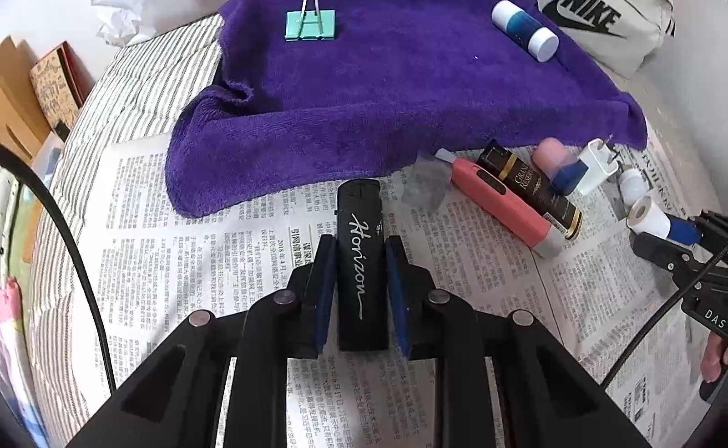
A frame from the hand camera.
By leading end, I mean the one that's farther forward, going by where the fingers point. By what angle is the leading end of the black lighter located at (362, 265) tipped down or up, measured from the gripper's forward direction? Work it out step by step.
Ends: upper (361, 179); lower (363, 351)
Axis, lower to upper (right, down, forward): [-0.01, -0.93, 0.36]
Fingers: [-0.03, -0.44, 0.90]
Result: Up by 43°
